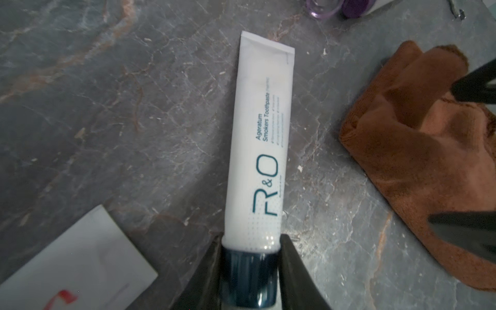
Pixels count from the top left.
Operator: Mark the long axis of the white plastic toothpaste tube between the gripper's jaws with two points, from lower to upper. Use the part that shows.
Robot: [247, 307] and [269, 32]
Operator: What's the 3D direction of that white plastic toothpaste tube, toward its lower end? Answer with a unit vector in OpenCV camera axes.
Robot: x=-0.10, y=0.89, z=-0.45
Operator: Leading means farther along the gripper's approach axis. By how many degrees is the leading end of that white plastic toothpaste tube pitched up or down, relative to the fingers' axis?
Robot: 35° up.
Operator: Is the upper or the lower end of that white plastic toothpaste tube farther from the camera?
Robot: Upper.
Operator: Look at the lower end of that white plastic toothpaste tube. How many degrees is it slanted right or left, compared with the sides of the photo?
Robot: 4° left.
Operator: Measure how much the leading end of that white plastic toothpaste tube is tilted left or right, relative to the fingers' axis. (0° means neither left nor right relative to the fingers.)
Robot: 7° right.
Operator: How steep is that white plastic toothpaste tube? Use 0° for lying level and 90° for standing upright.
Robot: 13°.
